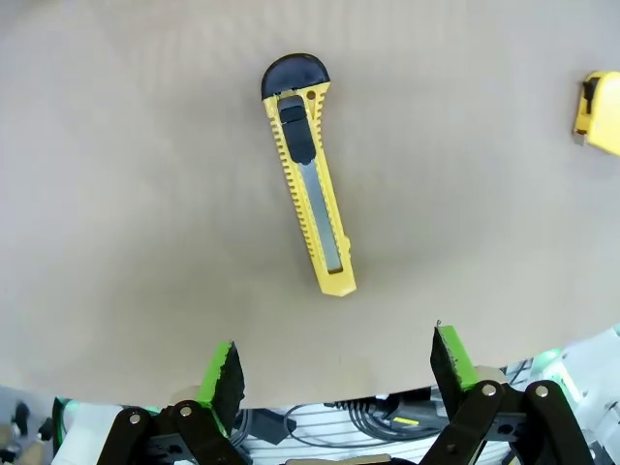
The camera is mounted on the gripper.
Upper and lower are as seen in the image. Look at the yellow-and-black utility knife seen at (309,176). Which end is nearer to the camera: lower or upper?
The upper end.

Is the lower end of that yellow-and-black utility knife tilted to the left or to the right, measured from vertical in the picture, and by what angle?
13 degrees to the right.

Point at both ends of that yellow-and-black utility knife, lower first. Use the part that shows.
(337,297) and (280,56)

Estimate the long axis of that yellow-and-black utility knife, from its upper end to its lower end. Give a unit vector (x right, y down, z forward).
x=0.22, y=0.90, z=0.38

